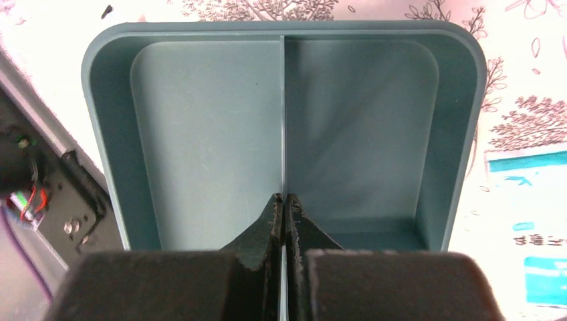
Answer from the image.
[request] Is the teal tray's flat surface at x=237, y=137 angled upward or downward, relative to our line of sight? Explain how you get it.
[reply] Normal (right, down, forward): x=0.00, y=0.35, z=-0.94
Result: Down.
